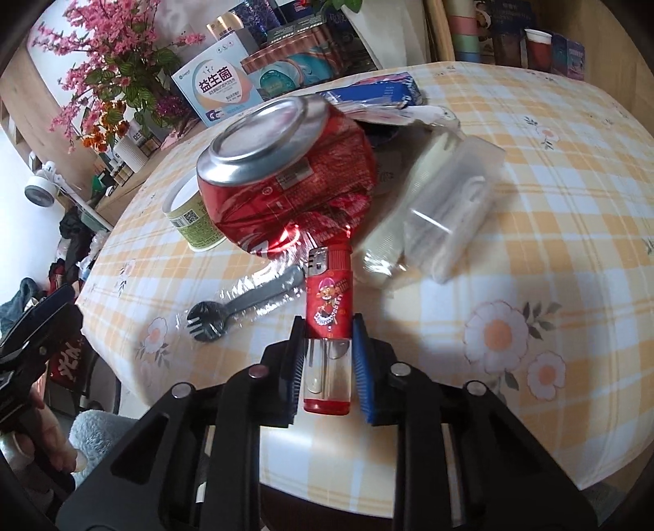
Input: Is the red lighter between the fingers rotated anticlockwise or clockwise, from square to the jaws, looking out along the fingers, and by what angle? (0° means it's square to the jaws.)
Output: Clockwise by 1°.
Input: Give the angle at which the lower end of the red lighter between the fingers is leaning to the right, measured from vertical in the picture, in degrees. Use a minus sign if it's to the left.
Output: -1
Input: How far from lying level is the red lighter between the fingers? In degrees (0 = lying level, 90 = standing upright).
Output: 18°.
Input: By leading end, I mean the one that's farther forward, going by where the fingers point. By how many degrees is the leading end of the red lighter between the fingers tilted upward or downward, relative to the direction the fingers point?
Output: Upward by 60°.
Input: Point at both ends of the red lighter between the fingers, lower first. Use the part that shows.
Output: (326,414) and (330,243)
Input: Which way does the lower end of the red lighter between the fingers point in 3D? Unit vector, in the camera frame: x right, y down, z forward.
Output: [-0.02, 0.97, -0.24]
